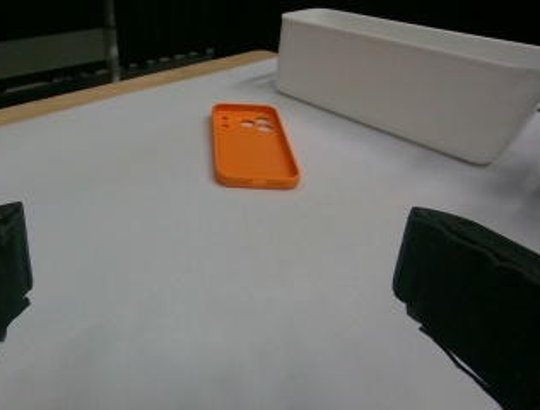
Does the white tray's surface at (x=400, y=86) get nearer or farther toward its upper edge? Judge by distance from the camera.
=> Nearer.
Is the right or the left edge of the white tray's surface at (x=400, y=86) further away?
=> Left.
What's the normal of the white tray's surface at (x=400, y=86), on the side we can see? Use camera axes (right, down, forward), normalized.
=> [-0.62, 0.42, -0.67]
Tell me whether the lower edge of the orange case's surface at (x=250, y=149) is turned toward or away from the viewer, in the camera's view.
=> Toward.
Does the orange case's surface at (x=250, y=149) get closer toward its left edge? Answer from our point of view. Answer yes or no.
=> Yes.
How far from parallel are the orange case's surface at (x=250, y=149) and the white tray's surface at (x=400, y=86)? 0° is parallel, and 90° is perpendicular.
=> 88°.
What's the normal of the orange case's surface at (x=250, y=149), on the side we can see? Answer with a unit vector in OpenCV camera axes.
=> [0.18, -0.78, -0.60]
